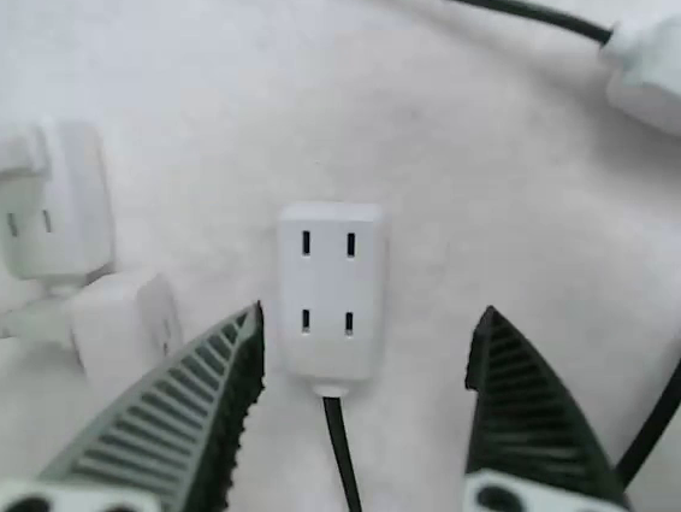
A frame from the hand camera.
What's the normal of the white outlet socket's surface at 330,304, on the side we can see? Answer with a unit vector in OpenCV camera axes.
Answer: x=-0.03, y=0.32, z=-0.95
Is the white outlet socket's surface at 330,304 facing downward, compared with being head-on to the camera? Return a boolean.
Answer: True
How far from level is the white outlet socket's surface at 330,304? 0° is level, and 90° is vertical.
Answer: 2 deg
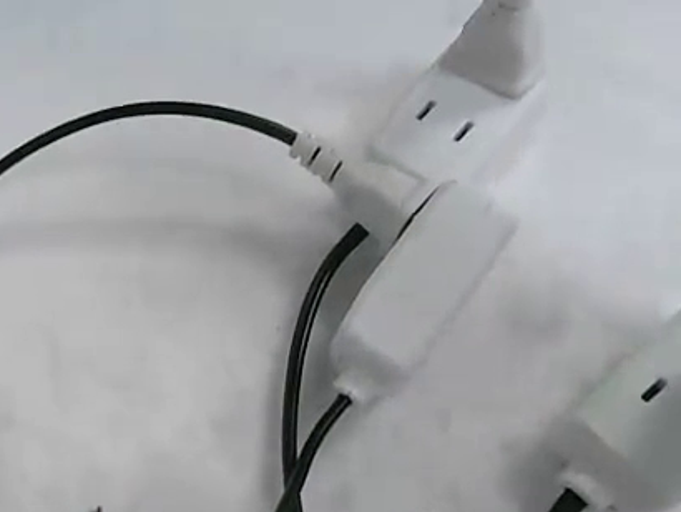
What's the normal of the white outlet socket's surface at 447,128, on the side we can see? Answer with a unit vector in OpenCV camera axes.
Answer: x=0.15, y=-0.47, z=-0.87
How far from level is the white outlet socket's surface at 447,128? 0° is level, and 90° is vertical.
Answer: 4 deg
